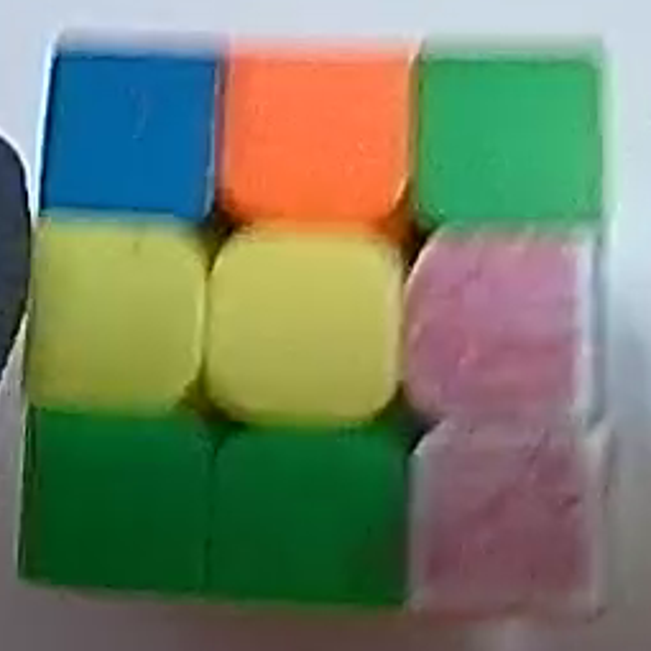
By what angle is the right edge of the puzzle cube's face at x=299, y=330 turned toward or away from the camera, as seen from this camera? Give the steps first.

Normal (right, down, forward): x=-0.11, y=-0.06, z=-0.99
Result: Toward by 7°.

